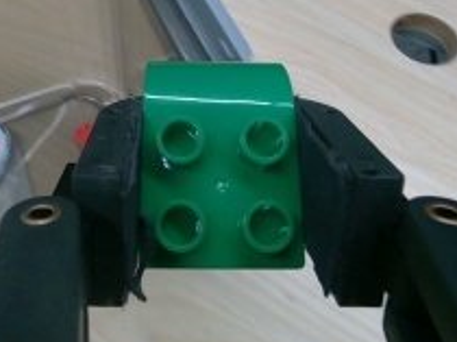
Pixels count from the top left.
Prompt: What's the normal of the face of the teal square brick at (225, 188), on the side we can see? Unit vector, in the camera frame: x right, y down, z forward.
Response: [0.07, 0.01, -1.00]

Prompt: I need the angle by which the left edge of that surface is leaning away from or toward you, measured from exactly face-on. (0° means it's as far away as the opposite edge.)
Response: 4° toward

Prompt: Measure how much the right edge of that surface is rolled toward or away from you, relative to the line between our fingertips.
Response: 3° toward

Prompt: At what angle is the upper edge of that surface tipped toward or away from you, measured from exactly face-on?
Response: 3° toward

